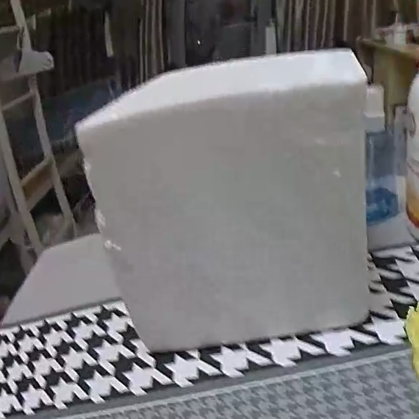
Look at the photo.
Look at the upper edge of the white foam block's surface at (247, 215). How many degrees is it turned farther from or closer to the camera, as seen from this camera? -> closer by 26 deg
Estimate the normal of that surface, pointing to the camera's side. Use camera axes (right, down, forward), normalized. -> x=-0.19, y=0.42, z=-0.89
